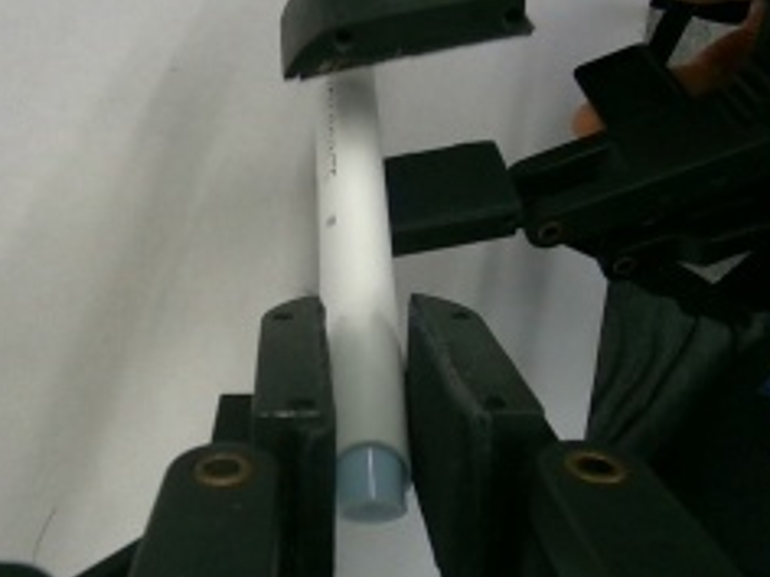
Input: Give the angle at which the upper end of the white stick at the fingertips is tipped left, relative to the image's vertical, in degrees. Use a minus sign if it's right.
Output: 4
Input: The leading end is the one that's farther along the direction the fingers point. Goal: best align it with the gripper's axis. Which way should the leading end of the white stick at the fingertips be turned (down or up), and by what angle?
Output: turn it down by 40°
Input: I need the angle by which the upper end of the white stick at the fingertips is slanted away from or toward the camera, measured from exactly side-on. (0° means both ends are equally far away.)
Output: away from the camera by 37°
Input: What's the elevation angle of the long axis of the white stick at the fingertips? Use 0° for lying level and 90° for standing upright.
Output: 9°
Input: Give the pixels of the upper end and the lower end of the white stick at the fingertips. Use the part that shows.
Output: x=345, y=70 and x=378, y=520
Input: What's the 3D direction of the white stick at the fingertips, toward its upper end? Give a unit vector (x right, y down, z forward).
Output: [-0.08, -0.83, 0.55]
